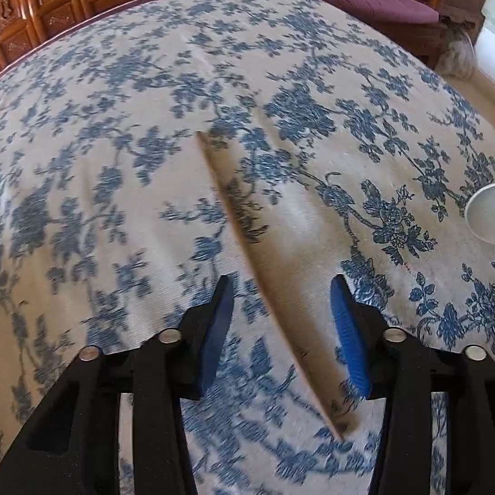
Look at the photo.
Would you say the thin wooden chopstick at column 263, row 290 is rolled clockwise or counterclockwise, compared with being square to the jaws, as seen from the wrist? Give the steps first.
Ends: upper column 197, row 131; lower column 340, row 442
Axis, lower to upper (right, down, forward): x=-0.37, y=-0.84, z=0.39
Fingers: x=0.11, y=-0.38, z=0.92
Result: CCW
